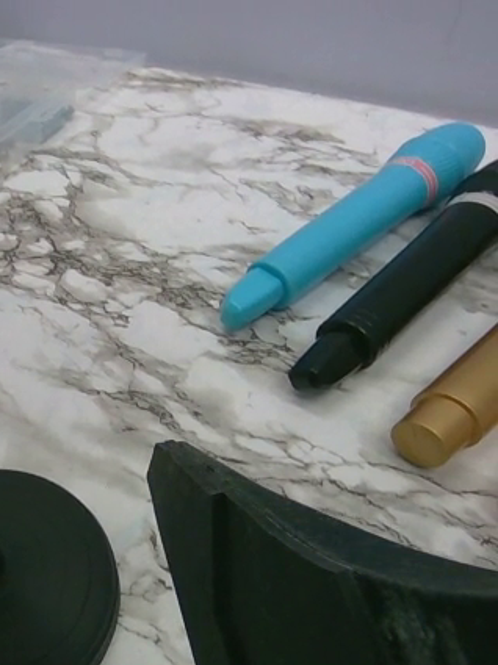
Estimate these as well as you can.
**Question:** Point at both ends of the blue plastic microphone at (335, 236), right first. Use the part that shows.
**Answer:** (479, 131) and (221, 320)

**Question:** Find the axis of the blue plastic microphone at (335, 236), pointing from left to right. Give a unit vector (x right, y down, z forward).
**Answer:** x=0.63, y=-0.51, z=0.59

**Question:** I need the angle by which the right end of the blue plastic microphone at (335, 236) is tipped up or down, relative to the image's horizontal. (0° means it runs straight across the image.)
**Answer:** up by 36°

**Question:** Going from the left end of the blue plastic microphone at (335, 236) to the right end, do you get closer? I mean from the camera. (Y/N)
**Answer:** N

